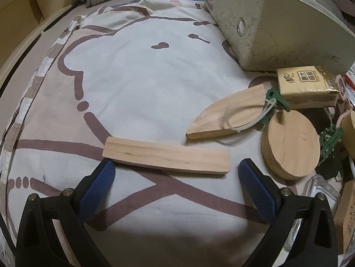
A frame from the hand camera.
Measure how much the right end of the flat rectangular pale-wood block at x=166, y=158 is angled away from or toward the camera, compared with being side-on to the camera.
toward the camera by 5 degrees

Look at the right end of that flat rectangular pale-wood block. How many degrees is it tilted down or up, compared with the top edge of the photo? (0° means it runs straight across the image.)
down by 7 degrees

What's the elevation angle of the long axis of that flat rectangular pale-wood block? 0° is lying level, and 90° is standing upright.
0 degrees

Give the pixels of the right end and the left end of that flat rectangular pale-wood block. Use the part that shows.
x=231, y=163 and x=103, y=147

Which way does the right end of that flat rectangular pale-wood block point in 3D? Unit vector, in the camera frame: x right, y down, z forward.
x=0.99, y=0.11, z=-0.02

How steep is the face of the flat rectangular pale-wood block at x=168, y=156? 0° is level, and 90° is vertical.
1 degree

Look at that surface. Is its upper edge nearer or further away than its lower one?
further away

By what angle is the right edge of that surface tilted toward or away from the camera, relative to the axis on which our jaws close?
0 degrees

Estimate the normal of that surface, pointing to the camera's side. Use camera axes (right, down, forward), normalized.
x=0.03, y=-0.42, z=-0.91

